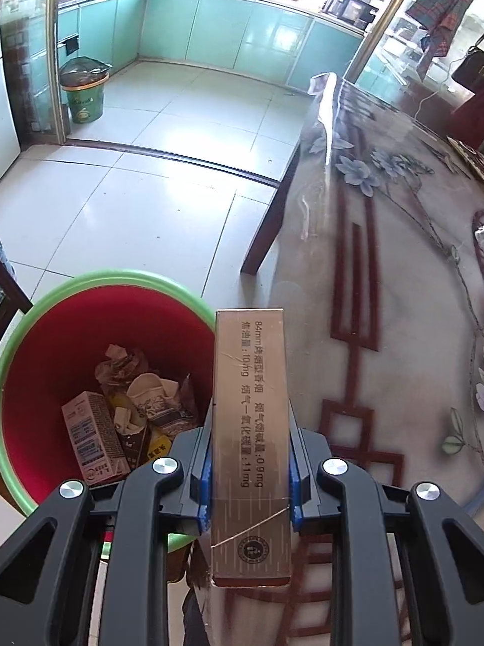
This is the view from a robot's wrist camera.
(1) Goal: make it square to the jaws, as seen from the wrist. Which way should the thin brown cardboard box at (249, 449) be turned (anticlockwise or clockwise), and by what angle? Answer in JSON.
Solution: {"turn": "clockwise", "degrees": 1}
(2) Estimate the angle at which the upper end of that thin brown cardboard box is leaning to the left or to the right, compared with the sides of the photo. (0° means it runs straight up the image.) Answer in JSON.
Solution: {"direction": "left", "degrees": 1}
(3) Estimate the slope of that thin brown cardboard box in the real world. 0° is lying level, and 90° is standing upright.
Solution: 2°
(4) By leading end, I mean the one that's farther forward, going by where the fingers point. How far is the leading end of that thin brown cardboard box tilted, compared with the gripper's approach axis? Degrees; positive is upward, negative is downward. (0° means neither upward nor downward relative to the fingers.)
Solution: 55
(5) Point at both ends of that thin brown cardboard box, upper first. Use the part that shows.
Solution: (248, 309) and (251, 587)
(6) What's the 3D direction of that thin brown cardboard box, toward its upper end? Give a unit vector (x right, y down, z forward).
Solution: x=0.00, y=-0.93, z=0.37
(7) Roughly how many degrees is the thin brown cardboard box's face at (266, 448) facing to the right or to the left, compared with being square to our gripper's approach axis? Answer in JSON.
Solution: {"direction": "right", "degrees": 3}
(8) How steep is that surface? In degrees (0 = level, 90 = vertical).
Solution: 11°
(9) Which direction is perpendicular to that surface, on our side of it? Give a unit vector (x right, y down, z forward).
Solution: x=0.04, y=-0.37, z=-0.93
